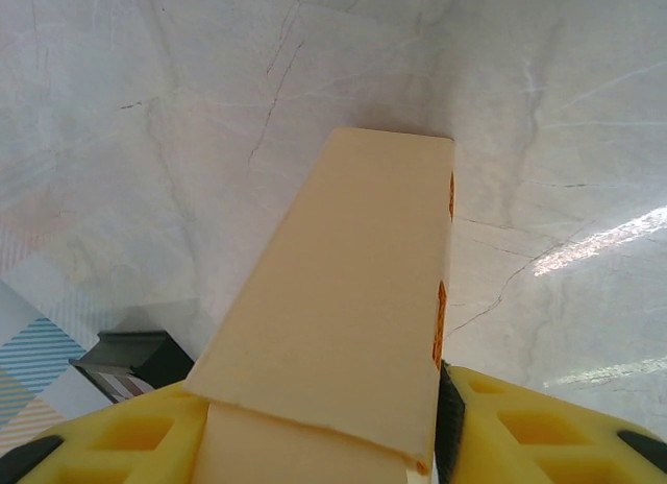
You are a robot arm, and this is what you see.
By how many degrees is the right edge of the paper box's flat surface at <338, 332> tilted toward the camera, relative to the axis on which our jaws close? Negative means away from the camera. 1
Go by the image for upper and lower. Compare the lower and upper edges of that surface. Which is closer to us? lower
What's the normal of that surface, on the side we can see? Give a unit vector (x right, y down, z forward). [-0.02, -0.72, -0.69]
